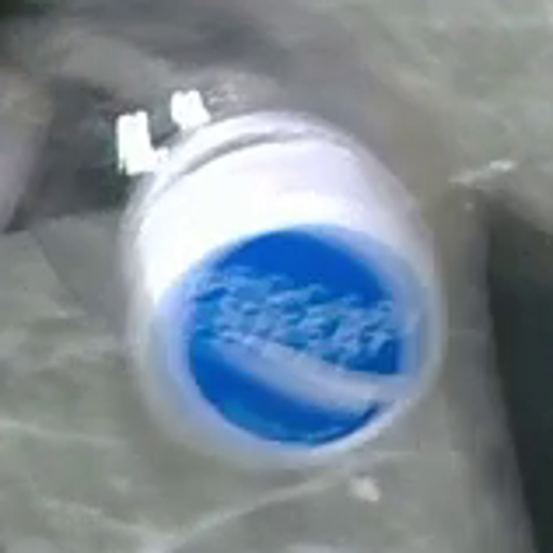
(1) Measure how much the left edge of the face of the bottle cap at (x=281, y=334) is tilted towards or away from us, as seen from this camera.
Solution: Towards us by 7°
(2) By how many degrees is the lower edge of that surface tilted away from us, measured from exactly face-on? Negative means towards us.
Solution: 23
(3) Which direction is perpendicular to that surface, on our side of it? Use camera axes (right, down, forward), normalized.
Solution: x=0.10, y=0.35, z=-0.93
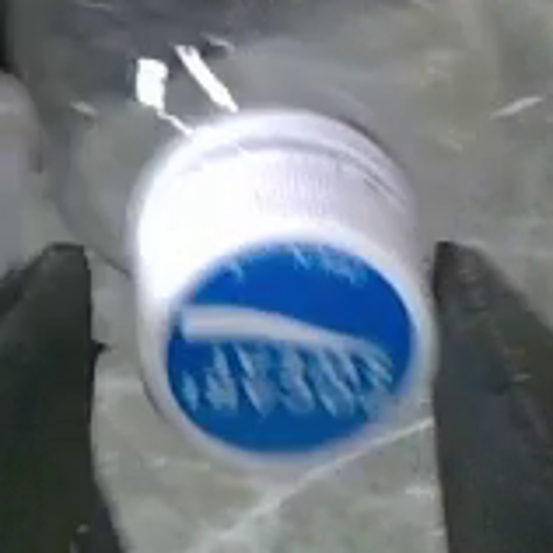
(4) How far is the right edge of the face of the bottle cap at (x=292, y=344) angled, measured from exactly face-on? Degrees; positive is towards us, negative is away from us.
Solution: 0
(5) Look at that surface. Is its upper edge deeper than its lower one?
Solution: No
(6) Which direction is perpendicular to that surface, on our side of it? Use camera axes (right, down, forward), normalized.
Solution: x=-0.01, y=0.46, z=-0.89
